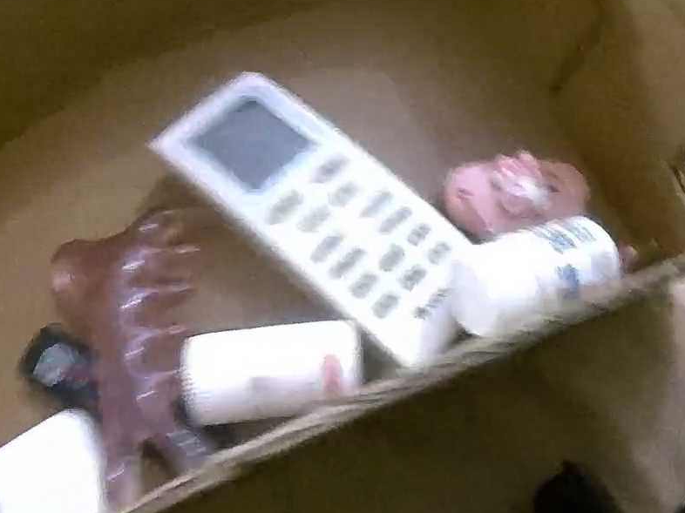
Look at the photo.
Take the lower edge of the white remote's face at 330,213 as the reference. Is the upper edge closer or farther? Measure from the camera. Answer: Farther
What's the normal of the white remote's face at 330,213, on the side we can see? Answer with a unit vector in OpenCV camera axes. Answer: [0.03, -0.39, -0.92]
